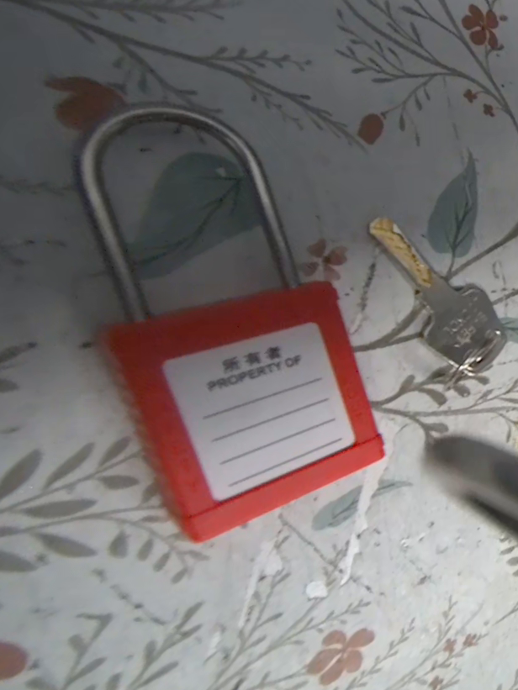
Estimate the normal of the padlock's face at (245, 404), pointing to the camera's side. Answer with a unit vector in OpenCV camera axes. x=0.20, y=0.05, z=-0.98
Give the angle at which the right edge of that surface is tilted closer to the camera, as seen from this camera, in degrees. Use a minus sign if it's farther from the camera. -11
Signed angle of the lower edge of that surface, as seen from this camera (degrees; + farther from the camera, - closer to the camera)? 7
